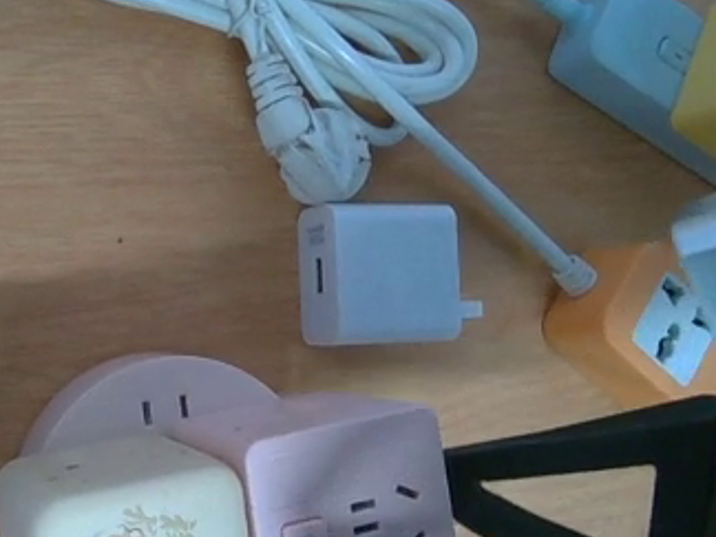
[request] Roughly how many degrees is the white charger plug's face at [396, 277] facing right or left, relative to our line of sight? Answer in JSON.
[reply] {"direction": "right", "degrees": 33}
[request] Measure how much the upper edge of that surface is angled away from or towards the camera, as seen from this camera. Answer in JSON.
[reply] {"direction": "away", "degrees": 4}
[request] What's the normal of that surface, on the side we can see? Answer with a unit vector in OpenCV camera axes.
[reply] x=0.52, y=-0.07, z=-0.85
